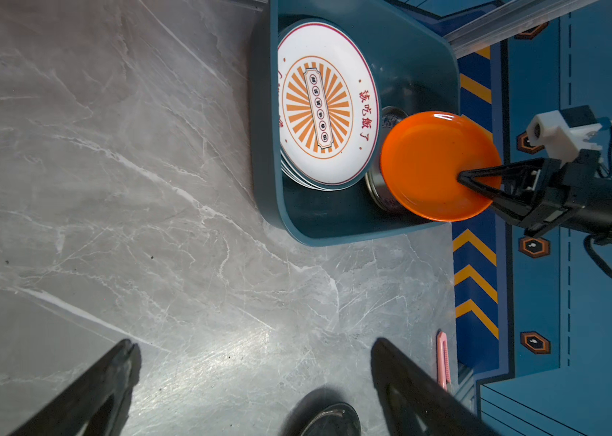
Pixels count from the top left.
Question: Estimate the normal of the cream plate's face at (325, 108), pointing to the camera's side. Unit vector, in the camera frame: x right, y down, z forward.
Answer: (0.63, 0.04, -0.78)

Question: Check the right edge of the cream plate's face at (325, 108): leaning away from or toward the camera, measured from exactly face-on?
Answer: away

